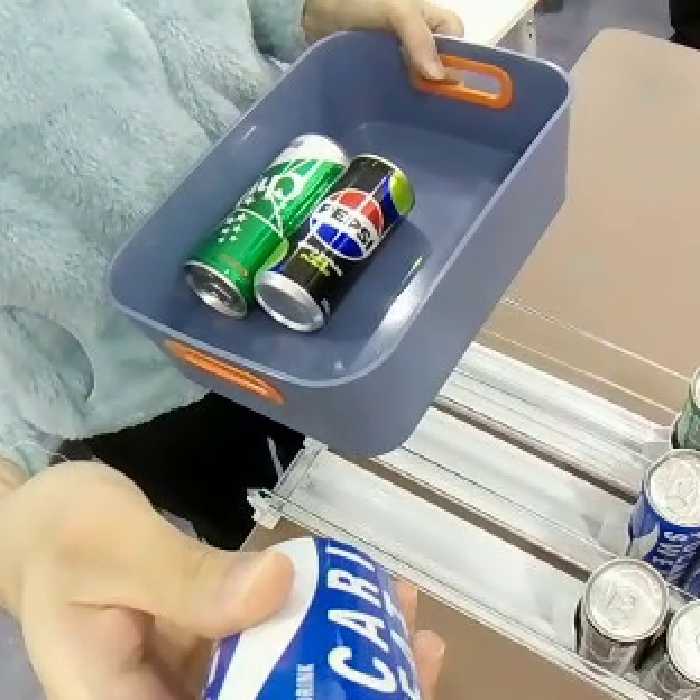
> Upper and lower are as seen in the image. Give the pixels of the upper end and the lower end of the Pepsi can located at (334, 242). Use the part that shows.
(396, 166) and (273, 318)
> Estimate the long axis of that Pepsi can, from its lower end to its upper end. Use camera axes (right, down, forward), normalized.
x=0.56, y=-0.76, z=0.32
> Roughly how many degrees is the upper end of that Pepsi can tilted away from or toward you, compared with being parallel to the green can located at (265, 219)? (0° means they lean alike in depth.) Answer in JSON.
{"direction": "toward", "degrees": 2}
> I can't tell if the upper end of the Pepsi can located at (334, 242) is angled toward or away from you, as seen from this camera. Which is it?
away
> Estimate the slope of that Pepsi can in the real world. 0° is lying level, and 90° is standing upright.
3°
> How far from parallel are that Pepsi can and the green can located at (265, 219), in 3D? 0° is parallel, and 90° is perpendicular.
3°
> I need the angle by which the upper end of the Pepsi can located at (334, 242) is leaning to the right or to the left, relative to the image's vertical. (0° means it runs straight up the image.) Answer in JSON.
{"direction": "right", "degrees": 39}
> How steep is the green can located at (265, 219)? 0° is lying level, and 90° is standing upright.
2°
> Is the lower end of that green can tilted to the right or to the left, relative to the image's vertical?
left
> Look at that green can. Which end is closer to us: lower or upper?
lower
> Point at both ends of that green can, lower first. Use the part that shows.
(201, 300) and (331, 139)
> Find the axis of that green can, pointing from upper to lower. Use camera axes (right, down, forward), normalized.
x=-0.53, y=0.77, z=-0.36
